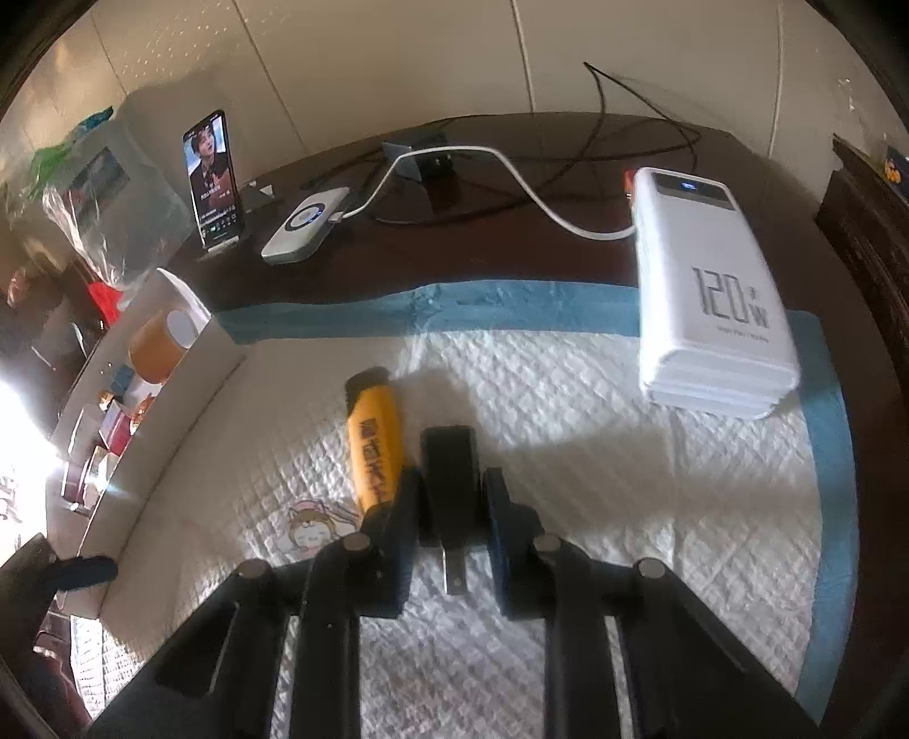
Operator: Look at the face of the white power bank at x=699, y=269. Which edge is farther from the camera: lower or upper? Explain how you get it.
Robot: Normal (right, down, forward): [-0.24, -0.54, -0.80]
Result: upper
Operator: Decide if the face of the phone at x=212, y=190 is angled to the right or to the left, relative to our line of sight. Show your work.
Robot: Normal (right, down, forward): [-0.13, 0.48, -0.87]
Result: left
